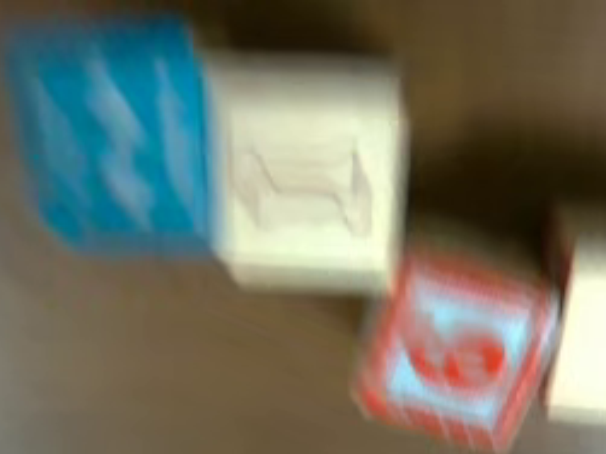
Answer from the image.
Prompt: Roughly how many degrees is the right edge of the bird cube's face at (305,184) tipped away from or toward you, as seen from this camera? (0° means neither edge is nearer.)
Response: 6 degrees toward

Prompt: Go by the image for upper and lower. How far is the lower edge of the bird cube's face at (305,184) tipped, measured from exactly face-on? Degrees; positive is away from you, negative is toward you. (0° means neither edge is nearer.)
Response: 8

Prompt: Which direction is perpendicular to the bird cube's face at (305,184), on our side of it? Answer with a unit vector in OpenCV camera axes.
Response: (-0.11, 0.18, -0.98)

